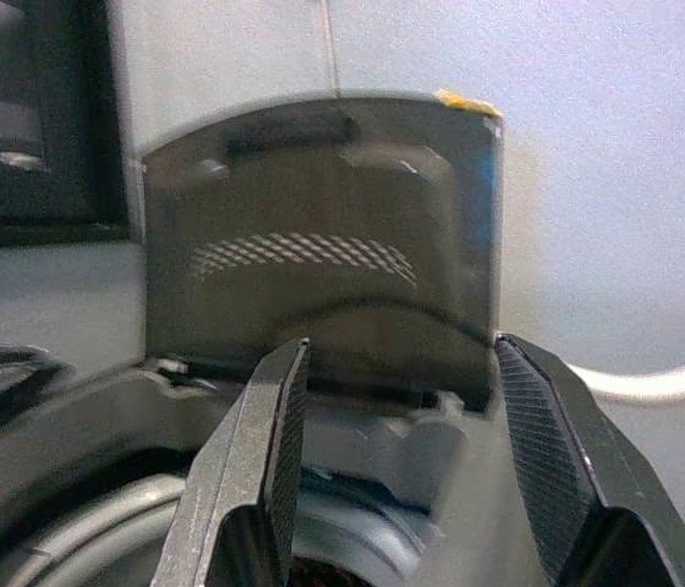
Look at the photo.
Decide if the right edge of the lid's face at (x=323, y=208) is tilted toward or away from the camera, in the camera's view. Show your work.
Normal (right, down, forward): x=-0.42, y=0.21, z=-0.88
Result: toward
